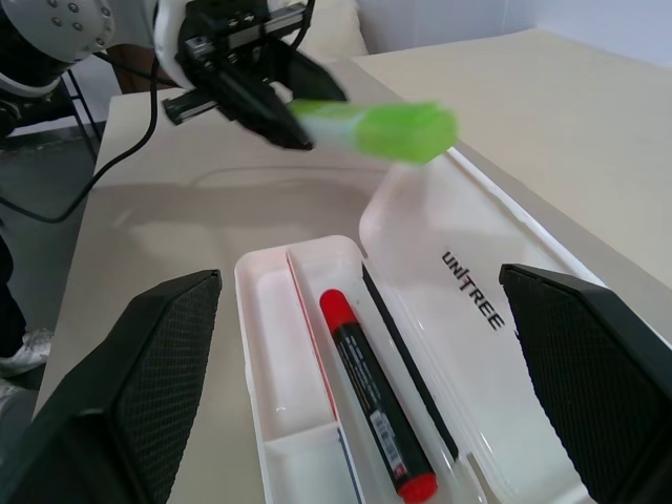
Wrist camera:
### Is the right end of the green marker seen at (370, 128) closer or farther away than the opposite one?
Closer.

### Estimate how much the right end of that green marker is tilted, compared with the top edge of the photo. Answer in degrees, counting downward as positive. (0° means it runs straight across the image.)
8

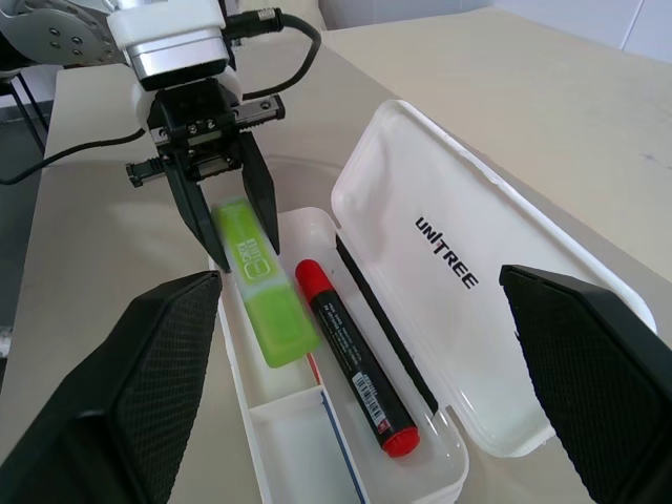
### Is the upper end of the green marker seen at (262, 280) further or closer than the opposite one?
Further.

